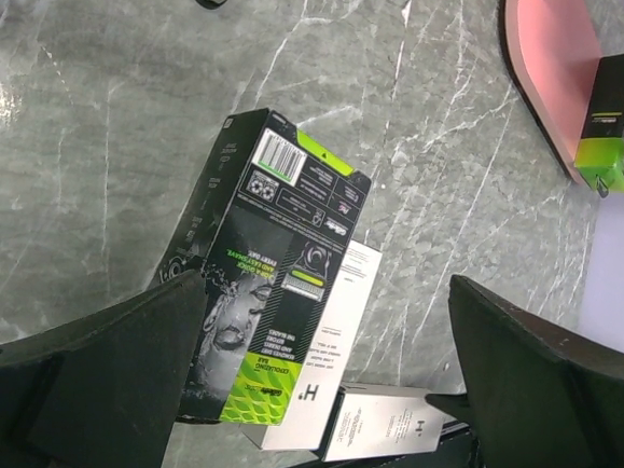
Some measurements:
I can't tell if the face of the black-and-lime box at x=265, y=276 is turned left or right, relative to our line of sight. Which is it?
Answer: Right
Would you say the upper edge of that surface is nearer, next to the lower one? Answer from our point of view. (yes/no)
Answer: Yes
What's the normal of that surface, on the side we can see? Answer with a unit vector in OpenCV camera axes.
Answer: (0.60, 0.12, -0.79)
